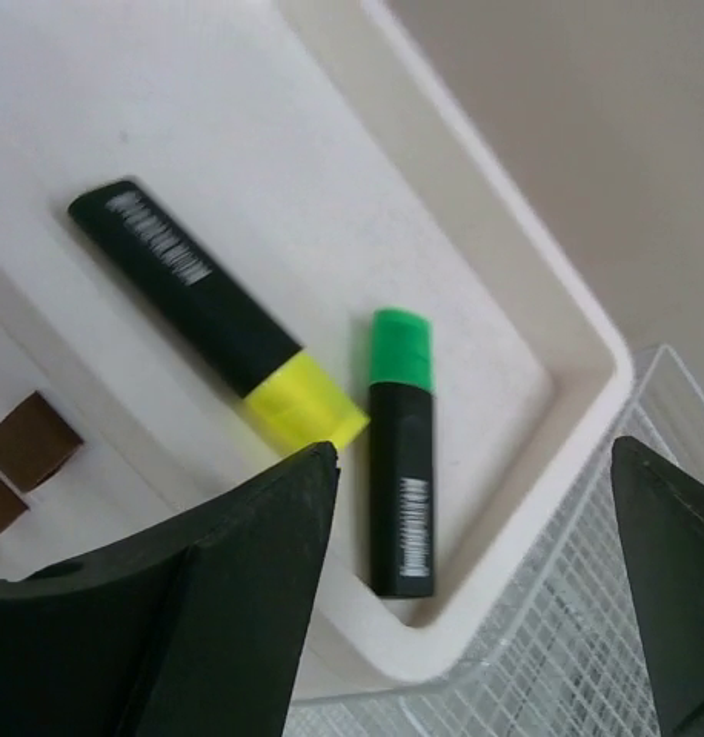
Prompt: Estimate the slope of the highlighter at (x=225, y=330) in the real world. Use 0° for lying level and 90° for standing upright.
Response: 0°.

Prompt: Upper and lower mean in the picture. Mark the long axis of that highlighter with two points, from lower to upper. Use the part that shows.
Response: (x=336, y=452) and (x=96, y=186)

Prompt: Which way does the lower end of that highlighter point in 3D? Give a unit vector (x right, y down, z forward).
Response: x=0.65, y=0.76, z=0.04

